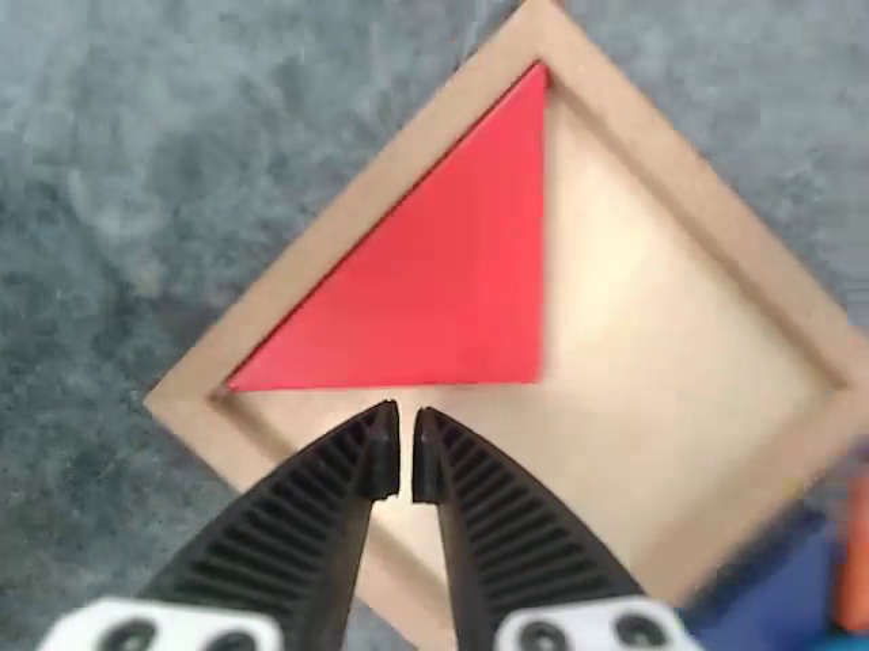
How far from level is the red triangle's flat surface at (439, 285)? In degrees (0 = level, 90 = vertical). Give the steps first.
Normal (right, down, forward): [0.01, 0.12, -0.99]
Up: [0.01, 0.10, -0.99]
Result: 1 deg.
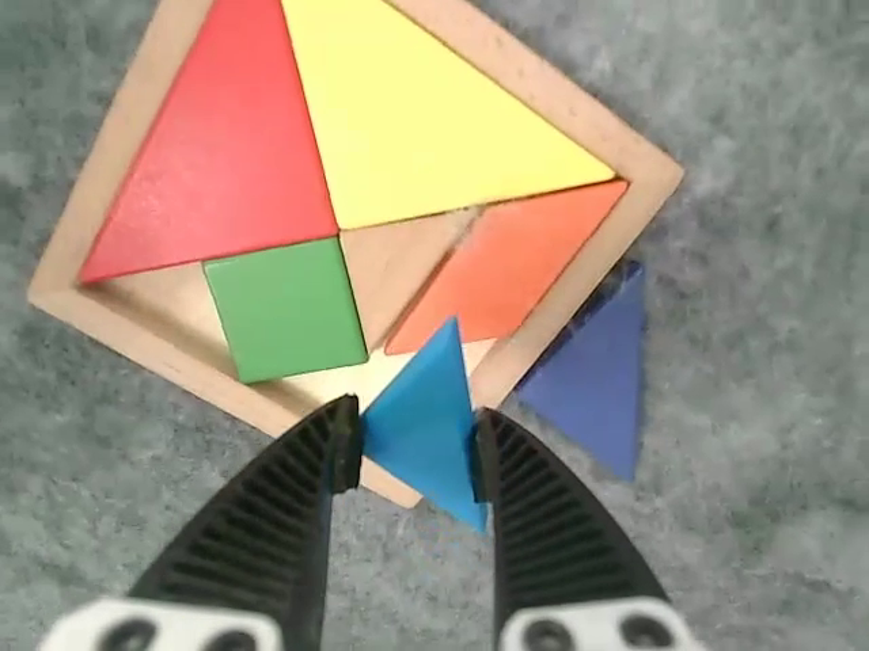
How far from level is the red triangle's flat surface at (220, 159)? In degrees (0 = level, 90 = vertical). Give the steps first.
Normal (right, down, forward): [-0.02, 0.34, -0.94]
Up: [-0.03, 0.35, -0.93]
Result: 1 deg.
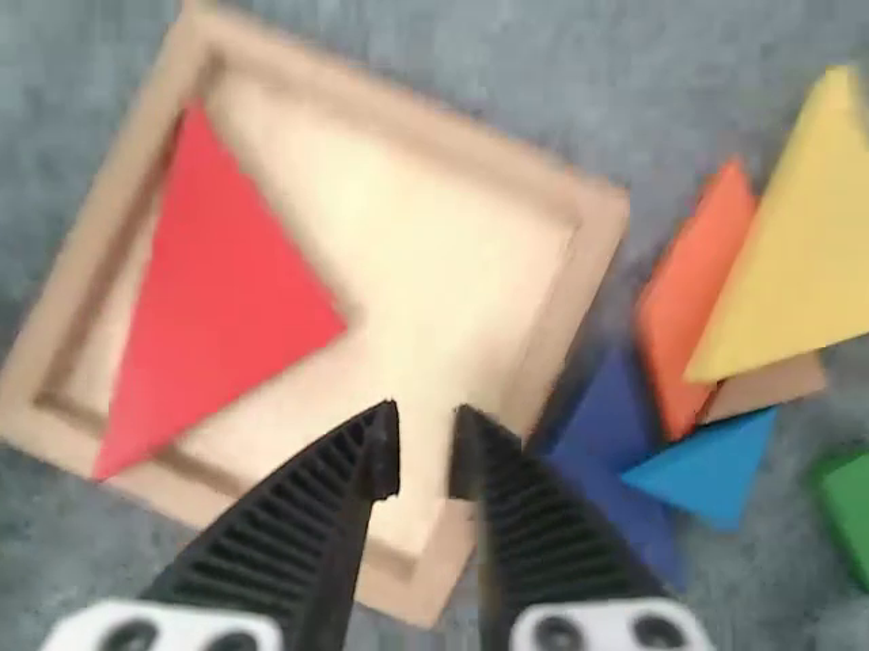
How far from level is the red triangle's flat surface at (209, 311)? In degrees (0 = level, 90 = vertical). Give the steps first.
Normal (right, down, forward): [-0.02, -0.02, -1.00]
Up: [0.00, -0.04, -1.00]
Result: 2 deg.
